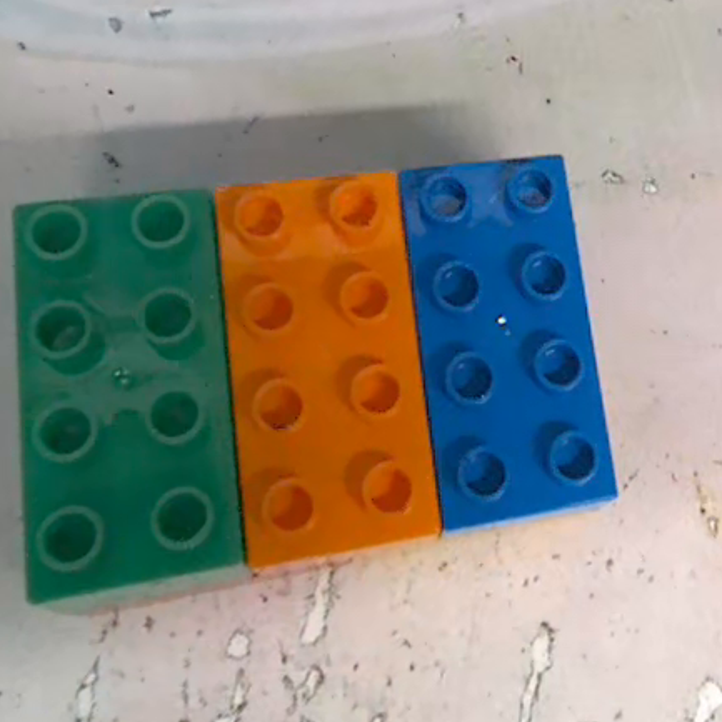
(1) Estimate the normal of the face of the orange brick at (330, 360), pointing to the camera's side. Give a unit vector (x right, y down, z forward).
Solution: x=-0.01, y=-0.20, z=-0.98
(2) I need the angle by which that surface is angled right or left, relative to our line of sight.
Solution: 2 deg left
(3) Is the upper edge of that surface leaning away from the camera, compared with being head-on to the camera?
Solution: yes
